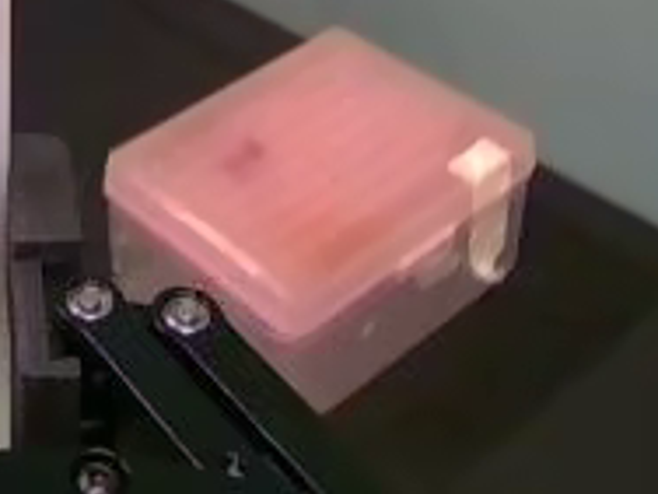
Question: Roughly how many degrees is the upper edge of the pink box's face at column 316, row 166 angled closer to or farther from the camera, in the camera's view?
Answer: farther by 49°

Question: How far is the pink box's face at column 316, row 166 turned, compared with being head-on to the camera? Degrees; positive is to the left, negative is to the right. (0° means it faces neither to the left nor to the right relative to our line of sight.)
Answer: -6

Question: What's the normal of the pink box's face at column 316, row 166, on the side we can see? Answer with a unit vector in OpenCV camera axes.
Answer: x=0.08, y=-0.72, z=-0.69

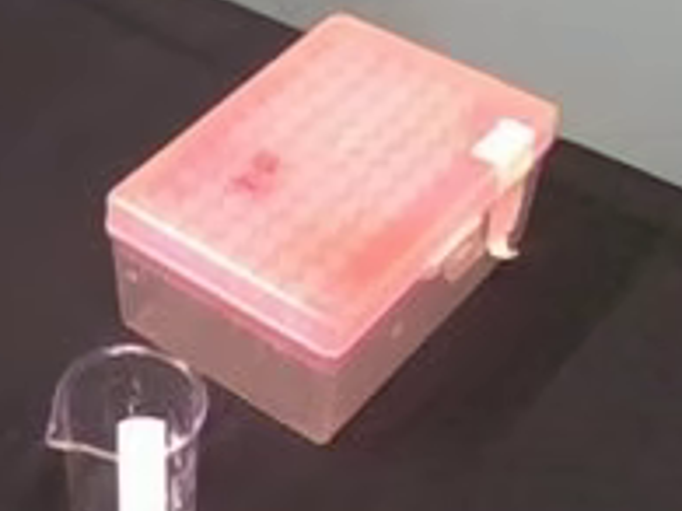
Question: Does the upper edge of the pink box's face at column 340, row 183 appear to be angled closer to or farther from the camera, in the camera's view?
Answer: farther

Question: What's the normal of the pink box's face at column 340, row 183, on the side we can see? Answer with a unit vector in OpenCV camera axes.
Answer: x=0.07, y=-0.69, z=-0.72

